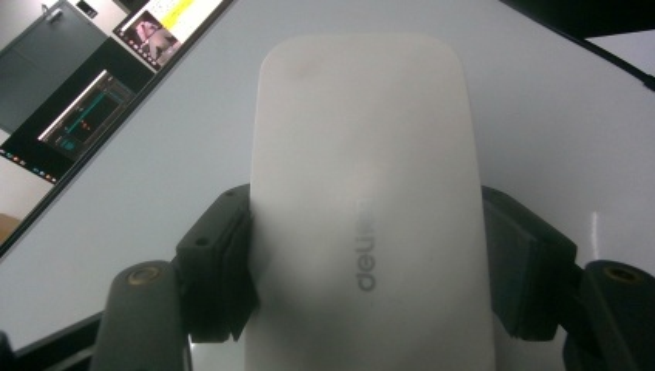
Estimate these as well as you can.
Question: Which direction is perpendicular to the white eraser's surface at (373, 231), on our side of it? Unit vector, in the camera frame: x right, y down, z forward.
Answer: x=-0.04, y=-0.20, z=-0.98

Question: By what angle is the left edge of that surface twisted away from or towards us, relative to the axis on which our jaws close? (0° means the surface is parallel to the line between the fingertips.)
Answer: away from us by 2°

